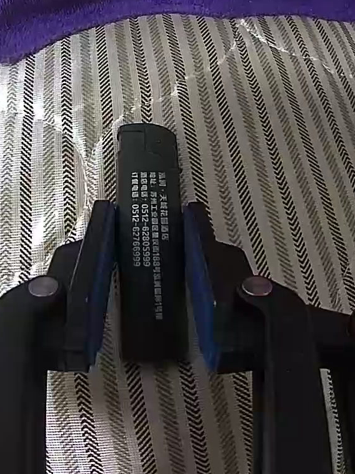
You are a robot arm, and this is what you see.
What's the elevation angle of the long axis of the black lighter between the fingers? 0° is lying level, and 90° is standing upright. 5°
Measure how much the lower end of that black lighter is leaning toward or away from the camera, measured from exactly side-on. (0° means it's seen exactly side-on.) 9° toward
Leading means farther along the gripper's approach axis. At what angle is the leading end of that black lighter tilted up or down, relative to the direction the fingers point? 47° up
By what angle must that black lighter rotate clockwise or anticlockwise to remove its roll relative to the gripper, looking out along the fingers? Turn it 1° clockwise
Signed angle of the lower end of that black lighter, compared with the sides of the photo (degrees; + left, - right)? -1
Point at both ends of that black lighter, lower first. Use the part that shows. (152, 364) and (147, 123)
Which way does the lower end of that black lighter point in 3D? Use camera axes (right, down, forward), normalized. x=0.04, y=0.99, z=-0.16
